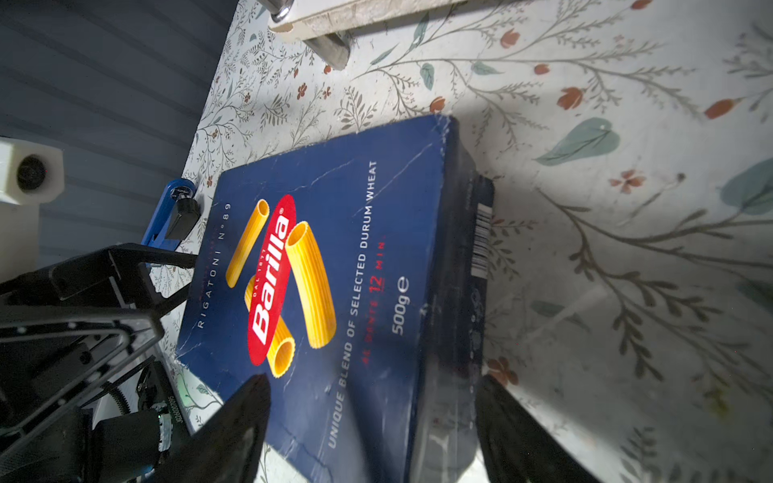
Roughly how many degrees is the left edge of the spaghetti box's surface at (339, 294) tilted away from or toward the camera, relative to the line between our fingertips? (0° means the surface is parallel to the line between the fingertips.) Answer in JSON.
{"direction": "away", "degrees": 38}
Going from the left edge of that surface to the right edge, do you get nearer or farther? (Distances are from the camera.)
Nearer
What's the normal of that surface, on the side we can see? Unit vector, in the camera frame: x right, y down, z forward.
(-0.57, -0.20, -0.80)
